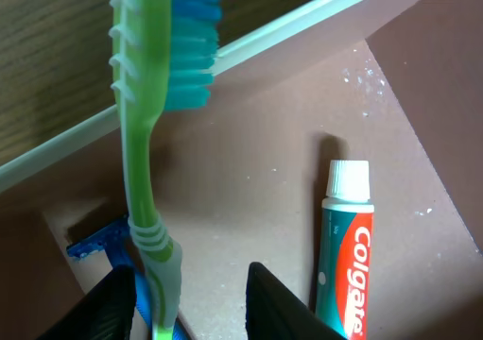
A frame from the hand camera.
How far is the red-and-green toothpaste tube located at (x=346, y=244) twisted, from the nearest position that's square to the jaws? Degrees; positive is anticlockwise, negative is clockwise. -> -6
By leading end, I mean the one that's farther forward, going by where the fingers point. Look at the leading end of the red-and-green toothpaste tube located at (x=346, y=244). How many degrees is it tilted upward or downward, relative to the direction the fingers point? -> up by 61°
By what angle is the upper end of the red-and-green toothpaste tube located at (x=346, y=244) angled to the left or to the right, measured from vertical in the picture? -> right by 4°
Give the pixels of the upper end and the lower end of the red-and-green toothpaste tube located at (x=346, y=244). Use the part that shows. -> (x=352, y=160) and (x=339, y=336)
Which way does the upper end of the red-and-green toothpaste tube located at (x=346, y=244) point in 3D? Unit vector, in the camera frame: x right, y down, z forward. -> x=0.08, y=-0.99, z=0.07
